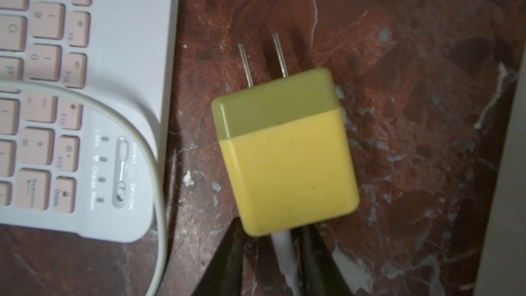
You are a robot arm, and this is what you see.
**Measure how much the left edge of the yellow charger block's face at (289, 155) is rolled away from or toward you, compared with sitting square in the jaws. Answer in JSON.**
{"direction": "away", "degrees": 1}

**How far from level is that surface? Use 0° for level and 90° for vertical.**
3 degrees

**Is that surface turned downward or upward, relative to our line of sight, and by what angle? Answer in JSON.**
{"direction": "down", "degrees": 15}

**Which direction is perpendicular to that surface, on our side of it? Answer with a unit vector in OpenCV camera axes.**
x=-0.06, y=0.24, z=-0.97

